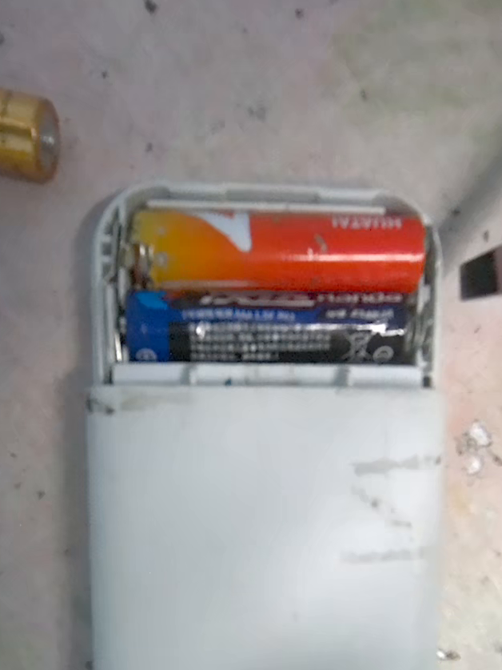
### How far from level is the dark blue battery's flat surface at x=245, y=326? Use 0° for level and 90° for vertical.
19°

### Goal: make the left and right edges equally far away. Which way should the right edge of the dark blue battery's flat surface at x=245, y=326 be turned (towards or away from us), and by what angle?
turn it towards us by 2°

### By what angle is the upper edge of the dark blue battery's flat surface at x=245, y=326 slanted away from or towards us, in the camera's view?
towards by 6°

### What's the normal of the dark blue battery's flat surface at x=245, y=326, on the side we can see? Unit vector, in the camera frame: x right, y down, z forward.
[0.04, 0.12, -0.99]

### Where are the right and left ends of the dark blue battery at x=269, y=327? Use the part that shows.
x=415, y=327 and x=124, y=327

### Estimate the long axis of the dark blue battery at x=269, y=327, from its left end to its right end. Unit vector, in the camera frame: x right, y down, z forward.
[1.00, -0.01, 0.03]

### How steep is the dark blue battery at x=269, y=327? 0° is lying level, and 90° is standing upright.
1°

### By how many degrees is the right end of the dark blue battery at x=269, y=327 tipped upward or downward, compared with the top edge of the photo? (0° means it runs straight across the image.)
0°

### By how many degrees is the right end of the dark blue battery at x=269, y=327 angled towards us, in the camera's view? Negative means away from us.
-4

